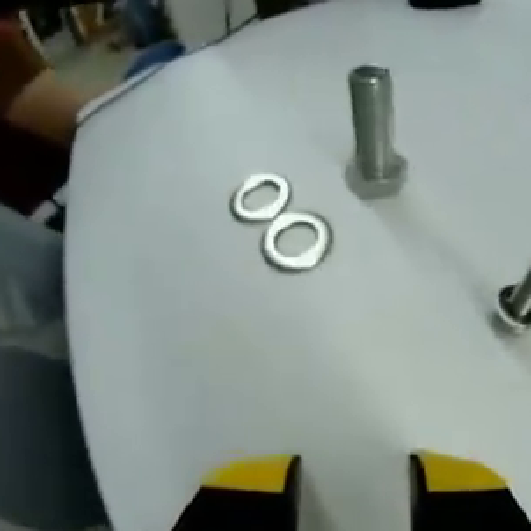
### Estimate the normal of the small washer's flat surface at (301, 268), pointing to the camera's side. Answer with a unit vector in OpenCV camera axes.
[-0.29, -0.56, -0.78]

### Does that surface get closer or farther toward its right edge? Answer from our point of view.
closer

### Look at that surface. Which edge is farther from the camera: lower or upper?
the upper edge

